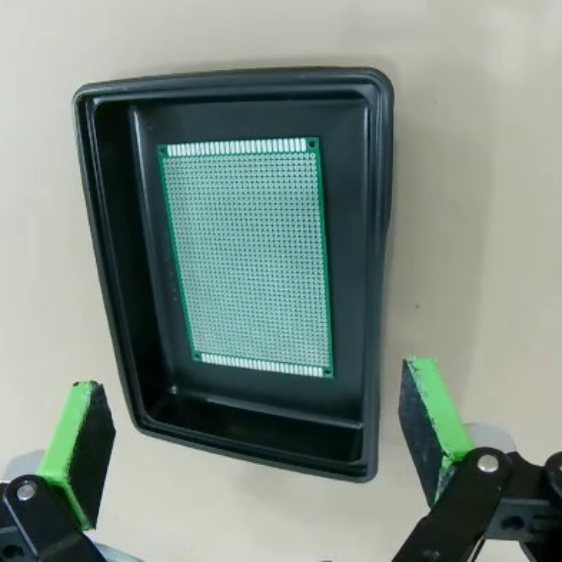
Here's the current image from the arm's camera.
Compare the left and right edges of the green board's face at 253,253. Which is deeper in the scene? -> the left edge
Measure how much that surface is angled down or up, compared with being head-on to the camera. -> 23° down
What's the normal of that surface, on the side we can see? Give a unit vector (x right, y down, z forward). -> x=-0.34, y=0.40, z=-0.85
